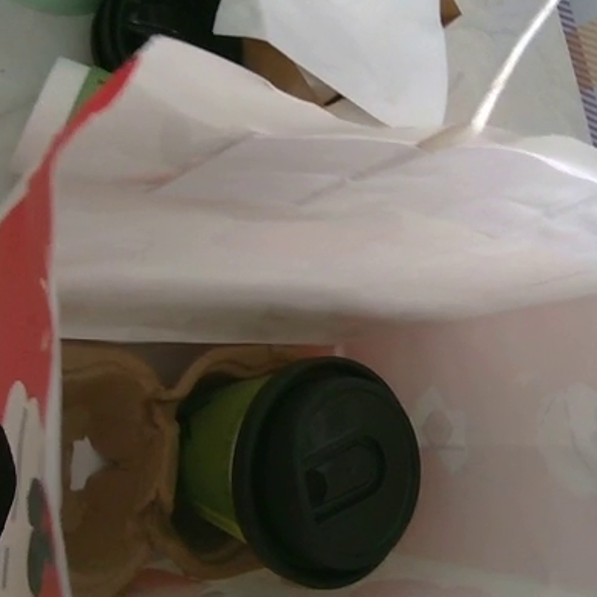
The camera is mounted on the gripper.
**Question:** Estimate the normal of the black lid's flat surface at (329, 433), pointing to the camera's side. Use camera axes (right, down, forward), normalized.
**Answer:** (0.55, -0.13, -0.82)

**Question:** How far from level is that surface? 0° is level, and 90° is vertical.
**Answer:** 3°

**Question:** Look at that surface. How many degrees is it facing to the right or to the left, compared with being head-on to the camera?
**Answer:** right by 37°

